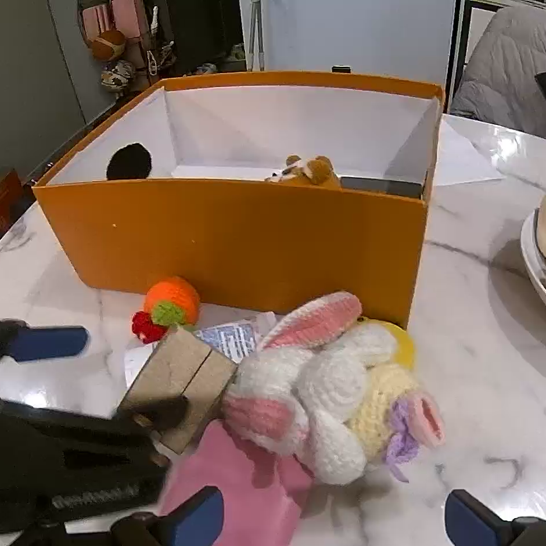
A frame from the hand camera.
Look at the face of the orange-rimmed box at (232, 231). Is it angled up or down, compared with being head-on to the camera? Down.
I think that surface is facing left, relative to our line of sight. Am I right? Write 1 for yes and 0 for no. 1
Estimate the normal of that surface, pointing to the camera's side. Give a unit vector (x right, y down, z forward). (-0.31, 0.69, -0.65)
